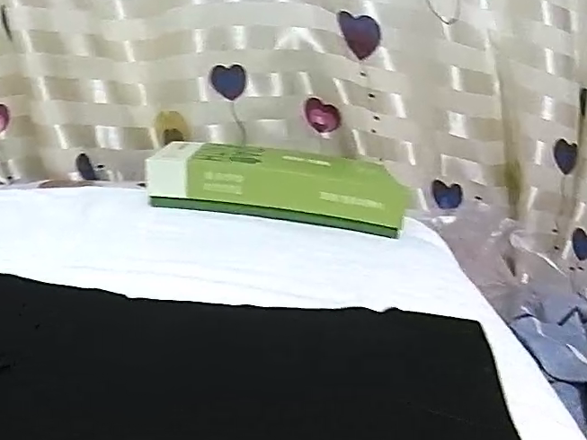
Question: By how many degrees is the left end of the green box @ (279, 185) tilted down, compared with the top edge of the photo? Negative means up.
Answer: -9

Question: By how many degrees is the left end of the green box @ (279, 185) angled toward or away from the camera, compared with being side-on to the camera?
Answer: Toward the camera by 1°.

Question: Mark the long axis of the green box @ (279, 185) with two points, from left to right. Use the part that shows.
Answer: (146, 171) and (410, 211)

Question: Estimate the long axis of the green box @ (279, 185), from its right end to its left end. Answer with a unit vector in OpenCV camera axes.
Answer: (-0.99, -0.12, -0.04)

